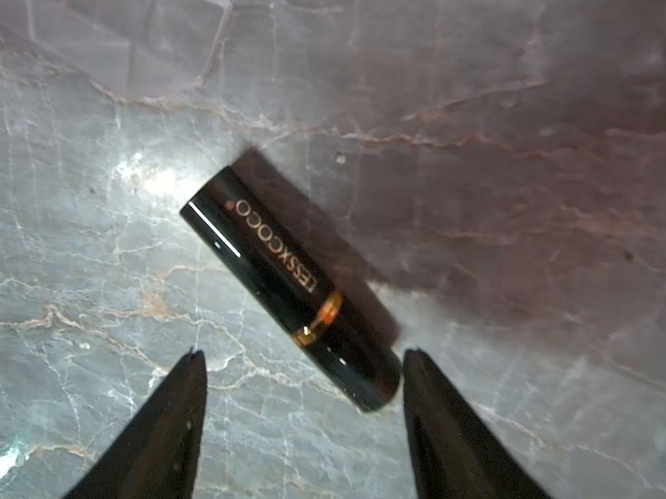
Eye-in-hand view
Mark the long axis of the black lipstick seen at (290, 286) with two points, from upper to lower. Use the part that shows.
(201, 188) and (391, 398)

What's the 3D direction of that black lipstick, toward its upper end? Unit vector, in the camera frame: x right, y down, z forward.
(-0.67, -0.69, -0.27)

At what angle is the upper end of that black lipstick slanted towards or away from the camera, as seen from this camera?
Towards by 16°.

